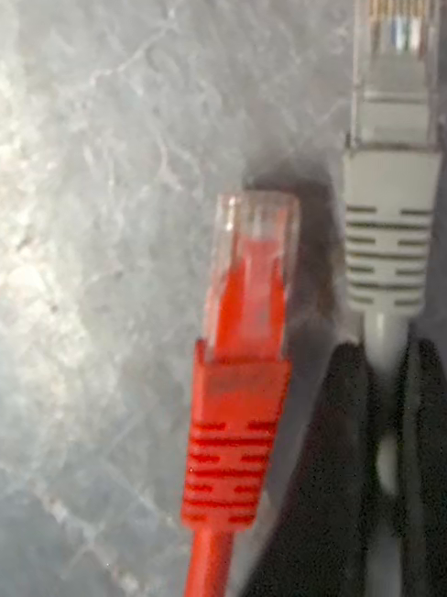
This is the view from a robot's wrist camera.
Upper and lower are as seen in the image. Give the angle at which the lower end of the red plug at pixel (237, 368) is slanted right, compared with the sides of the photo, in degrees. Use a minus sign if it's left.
-7
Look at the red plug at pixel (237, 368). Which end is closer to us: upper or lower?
the upper end
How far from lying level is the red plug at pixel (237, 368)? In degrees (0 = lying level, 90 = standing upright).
6 degrees
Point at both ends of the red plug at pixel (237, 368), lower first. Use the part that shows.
(211, 596) and (258, 191)
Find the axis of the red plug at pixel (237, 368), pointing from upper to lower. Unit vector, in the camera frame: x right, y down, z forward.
[-0.08, 0.93, 0.37]
